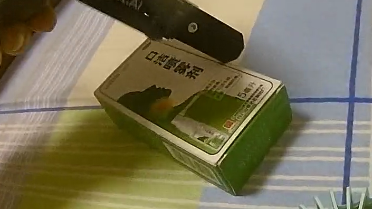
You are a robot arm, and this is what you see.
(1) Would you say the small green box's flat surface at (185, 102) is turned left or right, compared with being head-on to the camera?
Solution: Left
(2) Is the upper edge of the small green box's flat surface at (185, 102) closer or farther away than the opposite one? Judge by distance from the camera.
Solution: Farther away
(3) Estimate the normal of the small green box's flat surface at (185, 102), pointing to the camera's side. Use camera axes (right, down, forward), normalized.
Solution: [-0.38, -0.63, -0.67]
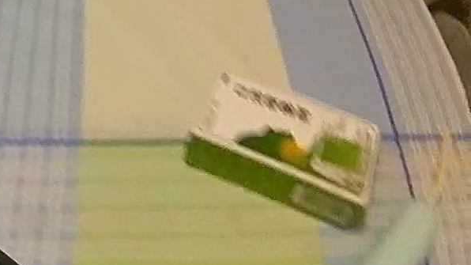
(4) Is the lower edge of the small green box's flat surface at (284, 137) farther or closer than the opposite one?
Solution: Closer
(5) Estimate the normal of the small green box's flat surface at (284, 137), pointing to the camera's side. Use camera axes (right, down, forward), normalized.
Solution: [0.18, -0.57, -0.80]
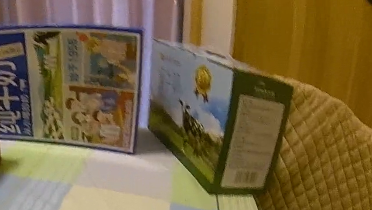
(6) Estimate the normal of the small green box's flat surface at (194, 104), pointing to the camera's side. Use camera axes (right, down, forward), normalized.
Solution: [-0.87, -0.01, -0.50]
